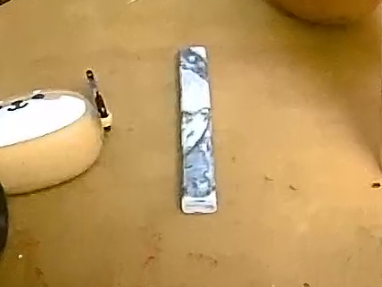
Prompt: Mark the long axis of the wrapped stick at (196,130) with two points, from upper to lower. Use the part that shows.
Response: (190,46) and (199,214)

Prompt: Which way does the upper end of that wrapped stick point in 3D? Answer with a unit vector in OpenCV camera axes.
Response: [-0.01, -0.70, 0.72]

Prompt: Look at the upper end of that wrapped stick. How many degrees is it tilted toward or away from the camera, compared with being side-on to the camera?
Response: 48 degrees away.

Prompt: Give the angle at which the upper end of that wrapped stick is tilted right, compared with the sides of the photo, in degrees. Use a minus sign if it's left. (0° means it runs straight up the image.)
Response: -3

